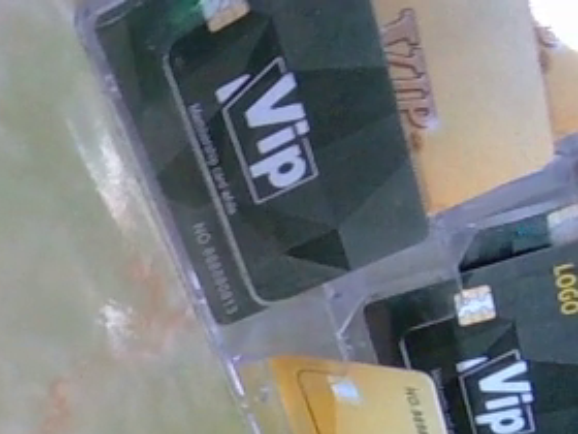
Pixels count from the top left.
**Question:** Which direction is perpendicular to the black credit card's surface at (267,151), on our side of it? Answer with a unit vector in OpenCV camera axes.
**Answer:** (0.23, 0.30, -0.93)

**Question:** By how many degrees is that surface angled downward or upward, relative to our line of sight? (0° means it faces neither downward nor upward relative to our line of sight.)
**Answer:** 13 degrees down

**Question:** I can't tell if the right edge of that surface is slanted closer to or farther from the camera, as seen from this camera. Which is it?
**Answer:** Farther

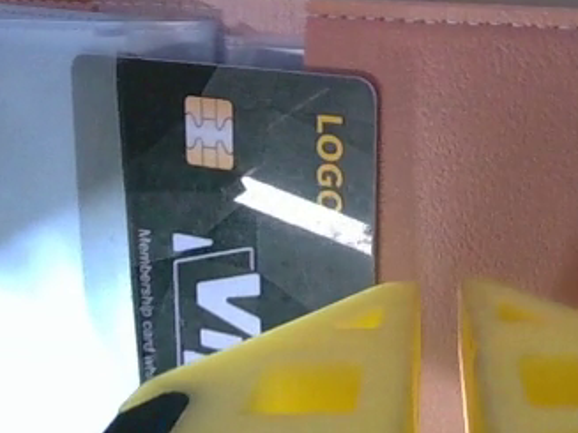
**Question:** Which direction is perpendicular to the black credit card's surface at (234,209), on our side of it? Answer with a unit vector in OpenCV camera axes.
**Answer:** (-0.48, 0.31, -0.82)

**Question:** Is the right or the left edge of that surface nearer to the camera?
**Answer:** Right

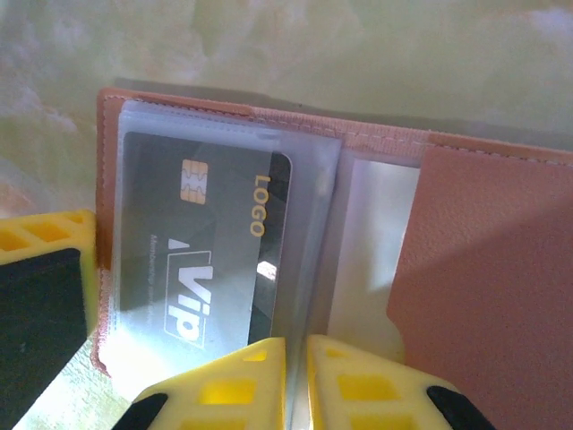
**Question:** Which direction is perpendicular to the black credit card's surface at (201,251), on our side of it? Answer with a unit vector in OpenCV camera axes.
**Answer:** (-0.43, 0.15, -0.89)

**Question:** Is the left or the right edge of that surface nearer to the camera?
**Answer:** Right

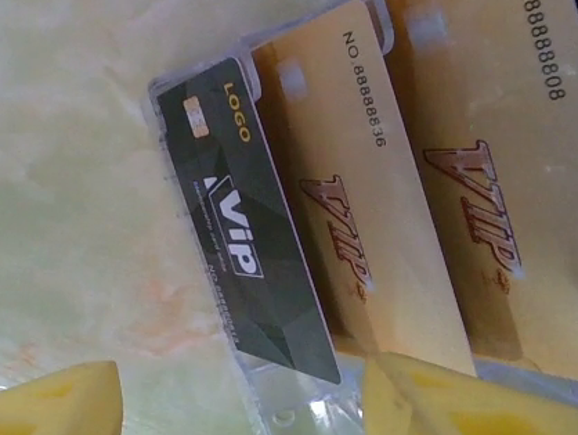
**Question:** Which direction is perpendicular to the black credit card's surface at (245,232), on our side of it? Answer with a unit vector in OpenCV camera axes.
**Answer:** (-0.73, 0.36, -0.58)

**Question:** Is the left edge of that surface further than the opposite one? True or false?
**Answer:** True

